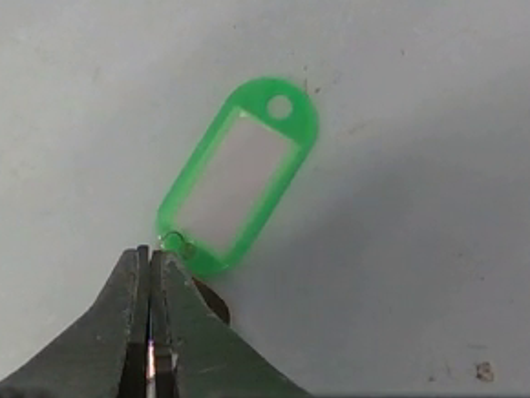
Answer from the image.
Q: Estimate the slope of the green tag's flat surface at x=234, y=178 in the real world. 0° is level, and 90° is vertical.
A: 1 degree.
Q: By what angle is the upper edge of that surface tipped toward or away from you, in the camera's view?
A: 10 degrees away.
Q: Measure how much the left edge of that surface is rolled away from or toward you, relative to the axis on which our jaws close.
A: 9 degrees away.
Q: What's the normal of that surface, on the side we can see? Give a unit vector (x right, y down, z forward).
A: (-0.01, -0.15, -0.99)
